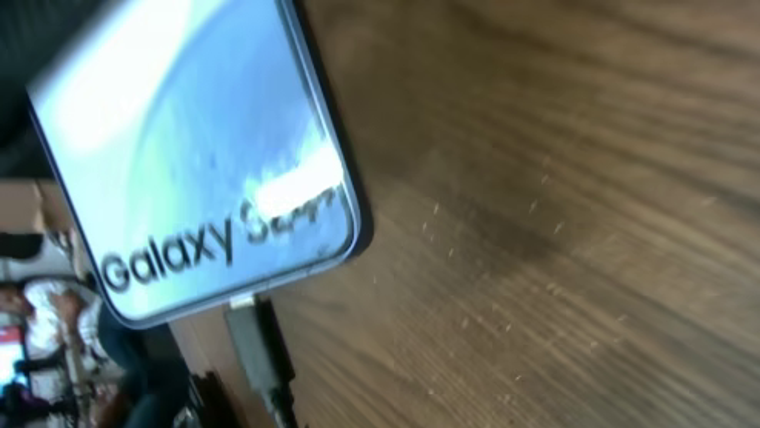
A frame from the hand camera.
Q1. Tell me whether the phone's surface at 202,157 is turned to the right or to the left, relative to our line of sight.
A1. to the left

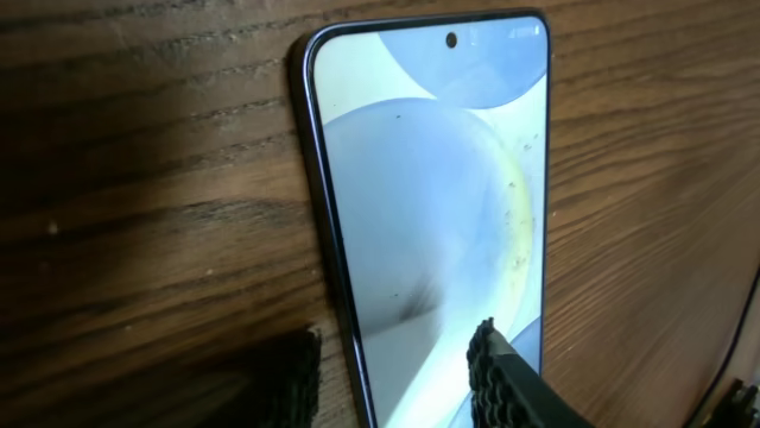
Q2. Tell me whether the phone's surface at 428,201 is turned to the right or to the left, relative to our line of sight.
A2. to the right

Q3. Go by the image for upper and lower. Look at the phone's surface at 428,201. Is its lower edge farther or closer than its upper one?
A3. farther

